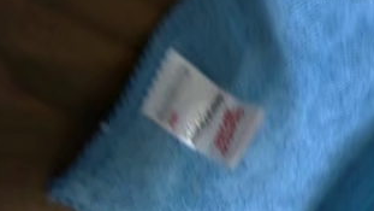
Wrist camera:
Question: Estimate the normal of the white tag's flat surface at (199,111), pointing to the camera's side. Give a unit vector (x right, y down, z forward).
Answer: x=0.50, y=0.11, z=-0.86

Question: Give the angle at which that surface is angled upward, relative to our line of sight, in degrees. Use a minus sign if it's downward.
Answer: -8

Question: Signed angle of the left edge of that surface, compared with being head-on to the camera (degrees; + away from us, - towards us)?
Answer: -32

